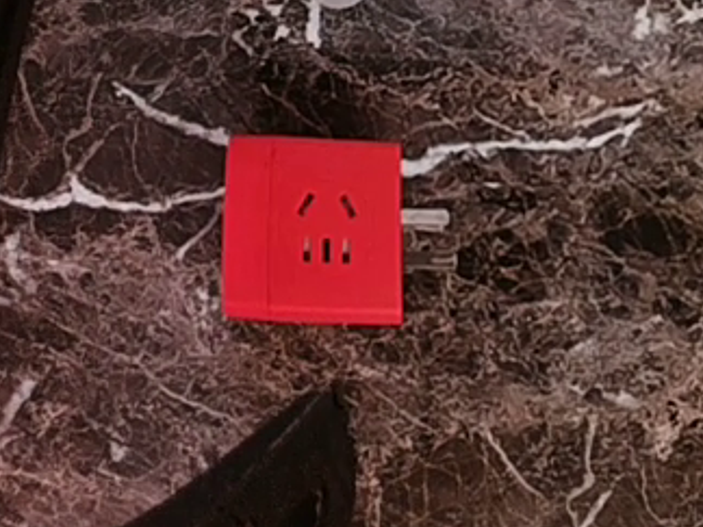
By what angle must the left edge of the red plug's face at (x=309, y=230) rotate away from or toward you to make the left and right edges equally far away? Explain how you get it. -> Normal (right, down, forward): [-0.05, -0.06, -1.00]
Result: Turn it toward me by 6 deg.
